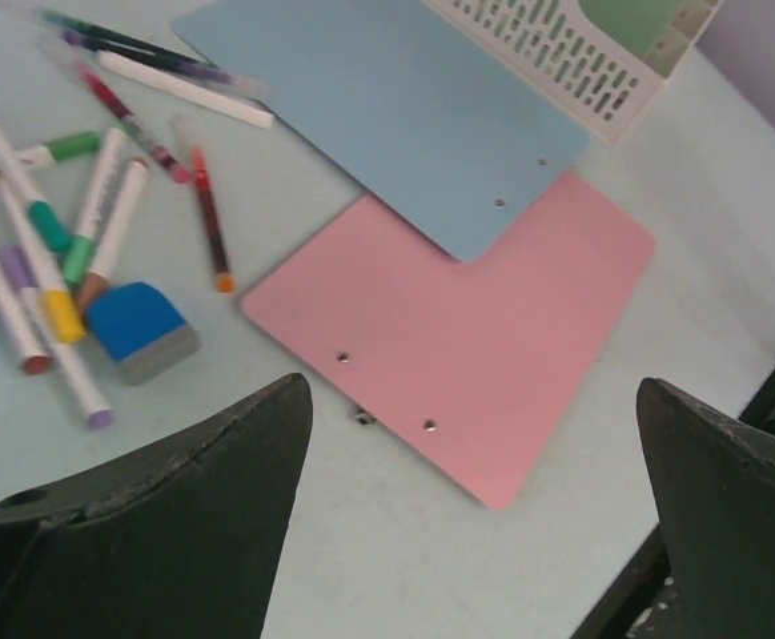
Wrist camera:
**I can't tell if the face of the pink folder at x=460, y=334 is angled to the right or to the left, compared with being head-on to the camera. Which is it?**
right

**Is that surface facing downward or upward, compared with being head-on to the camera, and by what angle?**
up by 26 deg

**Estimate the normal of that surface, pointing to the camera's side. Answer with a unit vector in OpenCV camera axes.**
x=0.22, y=-0.44, z=-0.87

